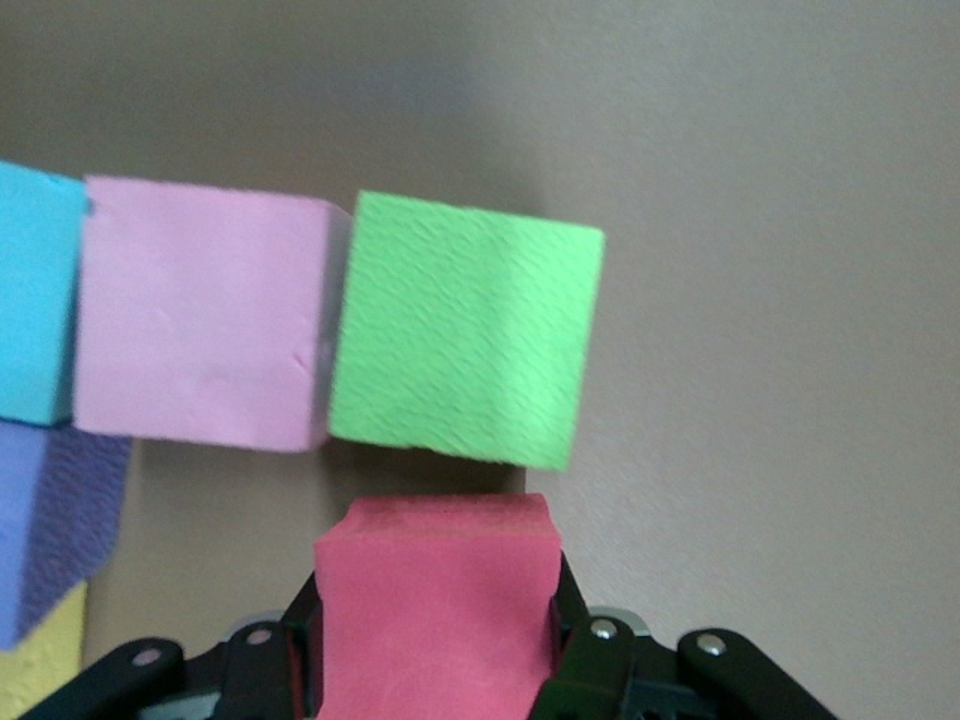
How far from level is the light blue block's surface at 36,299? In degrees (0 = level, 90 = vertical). 6 degrees
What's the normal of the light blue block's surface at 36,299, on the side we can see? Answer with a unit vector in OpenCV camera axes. [0.11, 0.09, -0.99]
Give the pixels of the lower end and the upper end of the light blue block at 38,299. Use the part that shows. 32,424 and 44,171
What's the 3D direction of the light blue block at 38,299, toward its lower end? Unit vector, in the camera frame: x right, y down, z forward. [-0.11, 0.99, 0.08]
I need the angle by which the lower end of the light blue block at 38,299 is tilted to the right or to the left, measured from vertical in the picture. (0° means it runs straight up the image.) 3 degrees left
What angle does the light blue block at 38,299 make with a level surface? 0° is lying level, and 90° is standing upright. 1 degree
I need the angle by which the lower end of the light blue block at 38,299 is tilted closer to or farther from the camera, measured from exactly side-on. 3 degrees farther
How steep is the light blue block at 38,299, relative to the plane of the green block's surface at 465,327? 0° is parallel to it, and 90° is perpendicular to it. 1 degree
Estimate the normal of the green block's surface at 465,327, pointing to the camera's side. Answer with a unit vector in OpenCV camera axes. [0.06, 0.06, -1.00]
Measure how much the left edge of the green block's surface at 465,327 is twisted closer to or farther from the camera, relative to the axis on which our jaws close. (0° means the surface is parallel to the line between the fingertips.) 3 degrees closer
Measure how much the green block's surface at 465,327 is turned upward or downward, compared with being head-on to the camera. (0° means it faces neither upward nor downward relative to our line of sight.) 0 degrees
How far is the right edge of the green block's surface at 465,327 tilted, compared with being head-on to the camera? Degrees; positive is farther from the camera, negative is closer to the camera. 2
